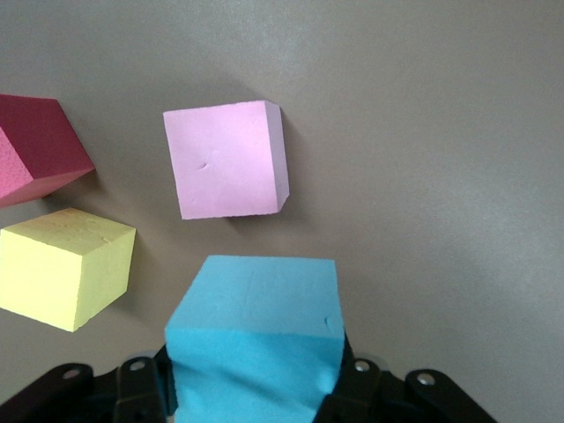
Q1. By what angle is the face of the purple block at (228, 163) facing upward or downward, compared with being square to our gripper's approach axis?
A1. down by 10 deg

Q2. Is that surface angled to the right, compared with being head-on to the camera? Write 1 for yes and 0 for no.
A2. 0

